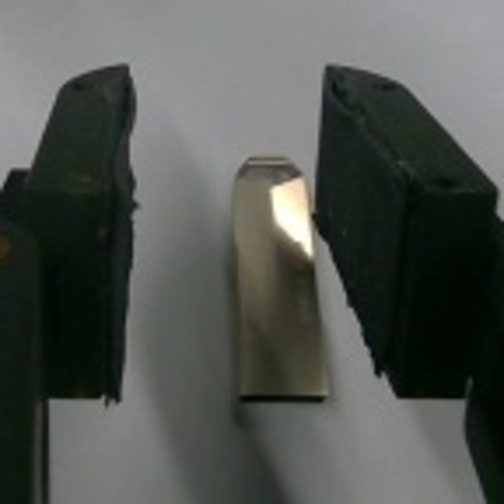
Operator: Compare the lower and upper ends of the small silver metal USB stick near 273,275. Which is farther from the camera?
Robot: The upper end
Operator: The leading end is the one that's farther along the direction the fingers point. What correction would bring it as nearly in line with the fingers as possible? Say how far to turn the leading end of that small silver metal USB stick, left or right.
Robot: Turn it 2 deg left
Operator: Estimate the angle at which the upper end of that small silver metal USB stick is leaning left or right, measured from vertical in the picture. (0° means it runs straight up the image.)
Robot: 4 deg left
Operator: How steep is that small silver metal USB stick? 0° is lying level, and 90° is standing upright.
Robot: 1 deg
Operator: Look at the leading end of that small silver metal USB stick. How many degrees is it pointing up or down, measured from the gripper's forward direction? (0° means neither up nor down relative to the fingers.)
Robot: 35 deg up
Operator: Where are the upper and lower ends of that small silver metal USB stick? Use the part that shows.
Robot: 265,158 and 281,401
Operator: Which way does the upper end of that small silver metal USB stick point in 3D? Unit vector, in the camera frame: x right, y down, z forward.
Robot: (-0.03, -0.91, 0.42)
